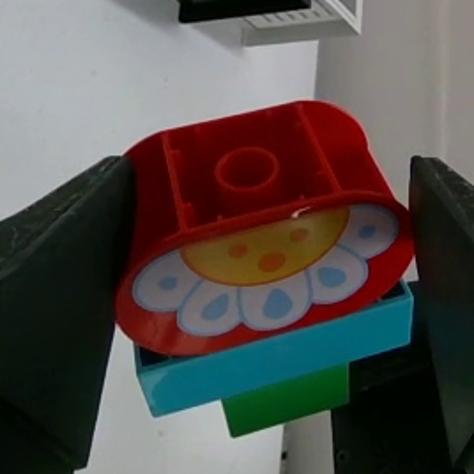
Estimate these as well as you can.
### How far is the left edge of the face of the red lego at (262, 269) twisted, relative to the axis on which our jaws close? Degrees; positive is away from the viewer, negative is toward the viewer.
-16

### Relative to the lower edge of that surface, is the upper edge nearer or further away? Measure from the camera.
Nearer

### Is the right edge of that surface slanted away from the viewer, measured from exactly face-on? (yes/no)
Yes

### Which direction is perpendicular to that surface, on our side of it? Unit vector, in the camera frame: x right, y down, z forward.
x=0.21, y=0.68, z=-0.70

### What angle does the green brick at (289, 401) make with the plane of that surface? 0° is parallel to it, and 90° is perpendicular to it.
0 deg

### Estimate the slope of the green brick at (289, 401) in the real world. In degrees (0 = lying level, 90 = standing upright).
51 deg

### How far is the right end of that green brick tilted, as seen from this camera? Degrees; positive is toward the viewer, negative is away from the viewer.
-4

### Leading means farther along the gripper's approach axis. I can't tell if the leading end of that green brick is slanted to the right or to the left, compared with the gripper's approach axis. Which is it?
Right

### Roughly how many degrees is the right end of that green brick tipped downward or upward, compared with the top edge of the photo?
17 deg up

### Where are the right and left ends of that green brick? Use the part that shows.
(352, 382) and (226, 420)

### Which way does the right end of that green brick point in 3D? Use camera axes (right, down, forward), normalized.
x=0.97, y=-0.23, z=0.06

